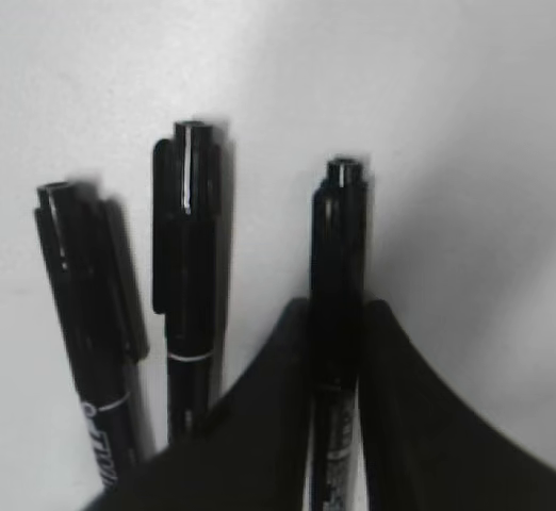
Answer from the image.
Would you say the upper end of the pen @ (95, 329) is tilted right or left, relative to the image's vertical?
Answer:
Left.
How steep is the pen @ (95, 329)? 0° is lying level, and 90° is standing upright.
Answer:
2°.
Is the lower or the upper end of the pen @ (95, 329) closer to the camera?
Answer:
Upper.
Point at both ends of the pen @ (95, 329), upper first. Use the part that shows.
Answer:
(70, 182) and (121, 483)
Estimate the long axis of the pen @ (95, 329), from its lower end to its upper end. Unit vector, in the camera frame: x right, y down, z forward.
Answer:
(-0.04, -0.93, -0.35)
